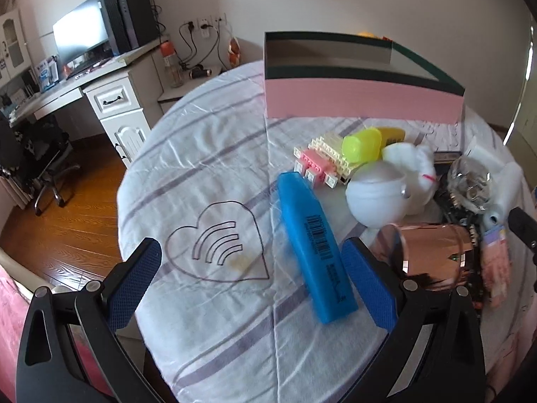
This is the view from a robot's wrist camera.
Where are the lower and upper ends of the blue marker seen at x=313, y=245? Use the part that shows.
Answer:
x=338, y=319 and x=285, y=171
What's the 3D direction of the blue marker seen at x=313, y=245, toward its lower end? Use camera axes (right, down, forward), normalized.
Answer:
(0.25, 0.81, -0.53)
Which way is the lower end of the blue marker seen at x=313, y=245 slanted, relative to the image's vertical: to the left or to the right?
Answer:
To the right
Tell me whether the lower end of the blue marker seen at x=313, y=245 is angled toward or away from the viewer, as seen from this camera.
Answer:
Toward the viewer
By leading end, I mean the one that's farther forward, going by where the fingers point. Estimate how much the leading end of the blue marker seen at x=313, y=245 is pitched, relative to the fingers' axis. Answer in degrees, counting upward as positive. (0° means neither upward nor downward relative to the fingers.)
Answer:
34
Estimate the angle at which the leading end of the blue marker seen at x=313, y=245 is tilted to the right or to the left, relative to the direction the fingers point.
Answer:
13 deg to the left
